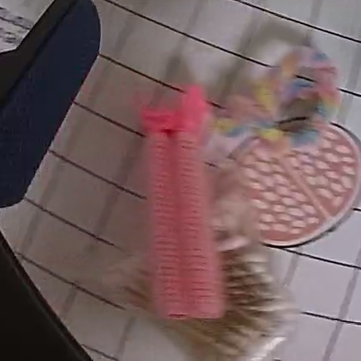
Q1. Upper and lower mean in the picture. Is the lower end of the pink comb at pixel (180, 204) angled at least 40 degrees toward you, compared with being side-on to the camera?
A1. no

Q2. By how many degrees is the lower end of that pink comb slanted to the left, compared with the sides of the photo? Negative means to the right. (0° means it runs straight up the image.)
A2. -6

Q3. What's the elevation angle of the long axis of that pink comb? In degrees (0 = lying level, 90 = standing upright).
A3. 20 degrees

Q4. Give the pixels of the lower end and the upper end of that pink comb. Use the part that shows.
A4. (196, 319) and (171, 85)

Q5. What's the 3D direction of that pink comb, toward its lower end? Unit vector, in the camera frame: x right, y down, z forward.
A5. (0.05, 0.91, -0.41)

